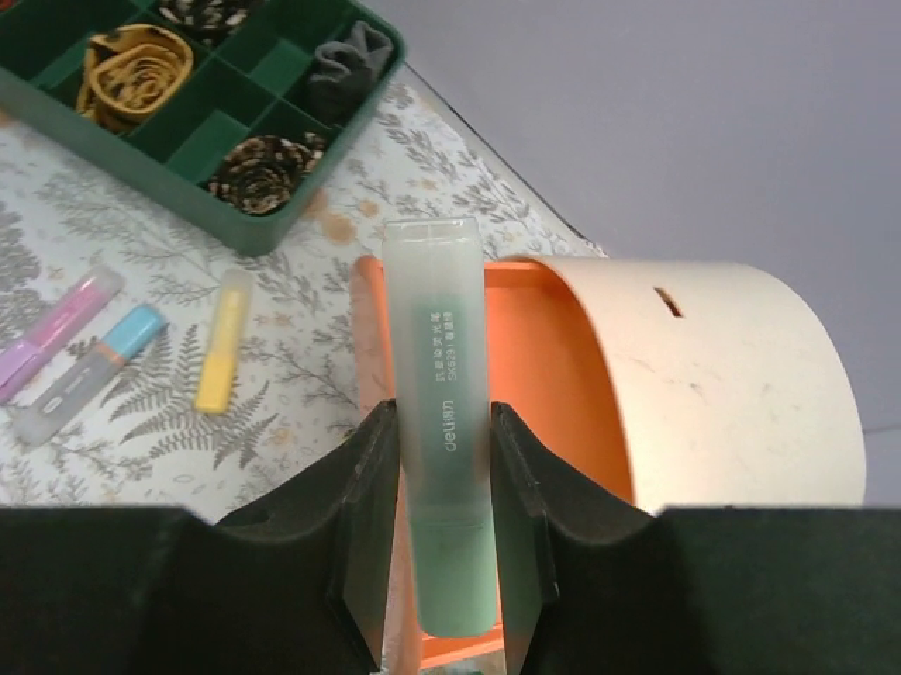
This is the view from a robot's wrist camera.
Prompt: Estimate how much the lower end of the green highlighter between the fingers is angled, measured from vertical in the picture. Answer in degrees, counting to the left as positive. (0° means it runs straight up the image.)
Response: -4

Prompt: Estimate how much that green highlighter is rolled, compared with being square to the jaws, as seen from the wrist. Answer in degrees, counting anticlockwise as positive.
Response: 5

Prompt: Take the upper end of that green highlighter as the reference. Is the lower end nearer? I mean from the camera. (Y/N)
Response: N

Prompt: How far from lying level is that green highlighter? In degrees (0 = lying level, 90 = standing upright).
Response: 24 deg

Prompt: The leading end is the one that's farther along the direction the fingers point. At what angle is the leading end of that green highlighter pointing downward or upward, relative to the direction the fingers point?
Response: Up by 50 deg

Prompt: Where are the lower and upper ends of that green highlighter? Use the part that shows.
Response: x=460, y=636 and x=429, y=219

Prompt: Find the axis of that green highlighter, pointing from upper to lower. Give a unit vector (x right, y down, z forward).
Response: x=0.07, y=0.98, z=0.17

